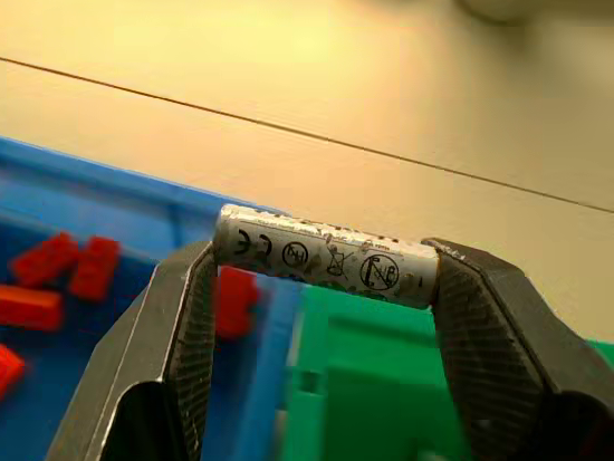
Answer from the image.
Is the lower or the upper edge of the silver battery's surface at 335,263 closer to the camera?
The upper edge
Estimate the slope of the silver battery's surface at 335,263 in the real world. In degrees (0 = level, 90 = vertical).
35 deg
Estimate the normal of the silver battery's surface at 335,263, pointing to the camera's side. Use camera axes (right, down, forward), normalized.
x=-0.01, y=0.08, z=-1.00
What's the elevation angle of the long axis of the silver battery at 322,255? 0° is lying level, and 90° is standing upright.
7 deg
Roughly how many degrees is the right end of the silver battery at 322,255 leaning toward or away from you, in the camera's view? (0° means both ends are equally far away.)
2 deg away from me
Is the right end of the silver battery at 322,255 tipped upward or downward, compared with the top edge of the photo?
Downward
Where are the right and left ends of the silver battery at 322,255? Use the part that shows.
436,284 and 216,228
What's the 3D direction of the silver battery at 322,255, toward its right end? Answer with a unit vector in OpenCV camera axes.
x=0.97, y=0.24, z=-0.01
